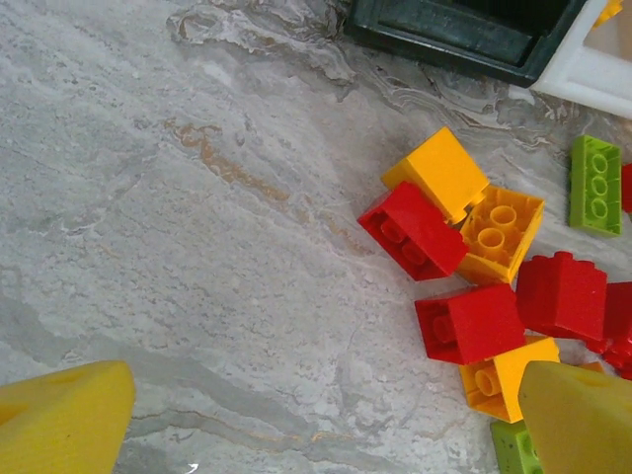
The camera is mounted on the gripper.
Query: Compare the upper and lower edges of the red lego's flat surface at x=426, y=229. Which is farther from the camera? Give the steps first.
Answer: Normal (right, down, forward): x=0.22, y=-0.19, z=-0.96
Result: The upper edge
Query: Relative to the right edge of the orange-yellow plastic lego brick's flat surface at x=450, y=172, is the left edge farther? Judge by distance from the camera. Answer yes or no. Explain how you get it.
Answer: Normal (right, down, forward): x=0.23, y=-0.16, z=-0.96
Result: No
